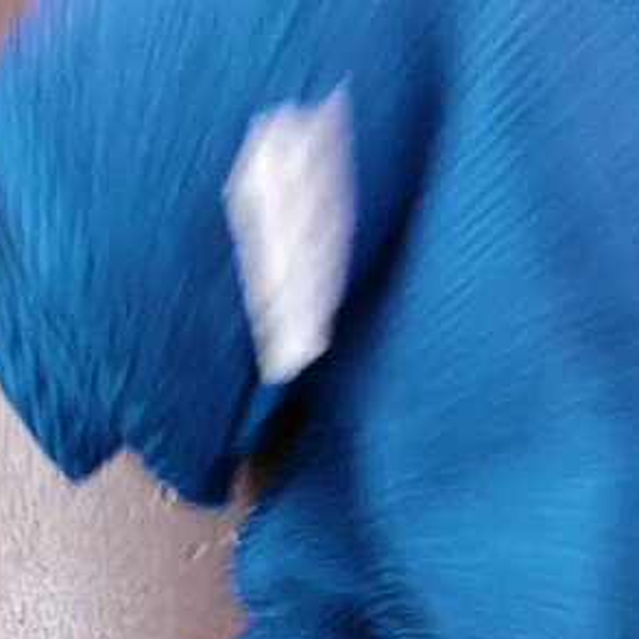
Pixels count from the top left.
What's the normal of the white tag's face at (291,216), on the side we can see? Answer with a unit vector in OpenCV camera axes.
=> x=0.25, y=-0.07, z=-0.97
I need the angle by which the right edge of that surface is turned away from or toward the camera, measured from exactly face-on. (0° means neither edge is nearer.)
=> Away by 12°
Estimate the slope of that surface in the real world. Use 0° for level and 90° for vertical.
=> 17°
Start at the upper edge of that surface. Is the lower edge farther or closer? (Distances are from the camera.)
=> Closer
